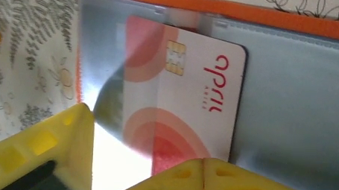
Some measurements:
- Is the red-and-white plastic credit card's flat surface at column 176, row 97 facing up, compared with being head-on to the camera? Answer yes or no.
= No
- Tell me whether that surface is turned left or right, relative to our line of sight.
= Left
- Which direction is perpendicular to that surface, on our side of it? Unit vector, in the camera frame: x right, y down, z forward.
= [-0.63, 0.27, -0.73]
